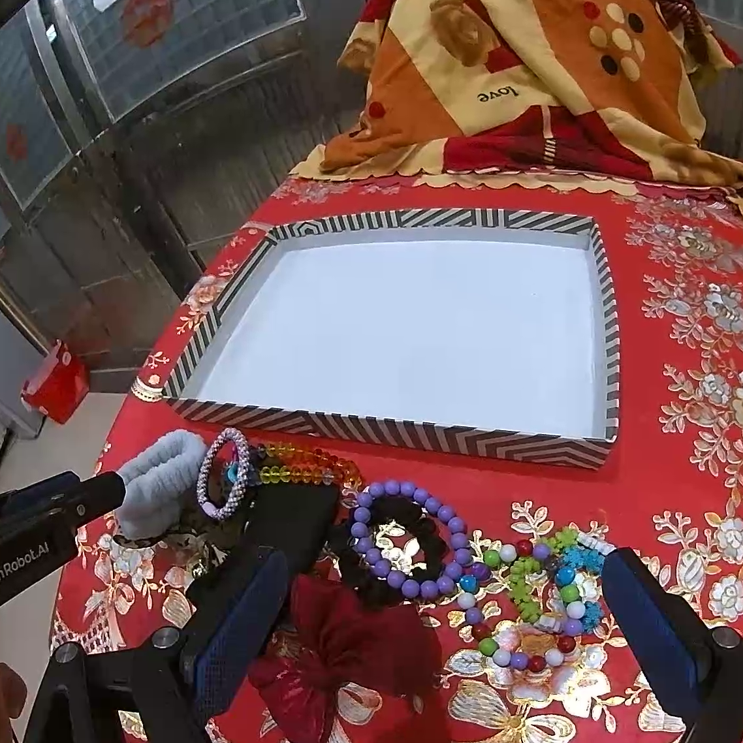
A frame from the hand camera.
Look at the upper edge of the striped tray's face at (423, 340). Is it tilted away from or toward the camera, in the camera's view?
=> Away from the camera
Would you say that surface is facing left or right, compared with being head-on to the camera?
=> Left
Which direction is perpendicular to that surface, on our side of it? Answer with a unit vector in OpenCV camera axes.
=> [-0.28, -0.61, -0.74]
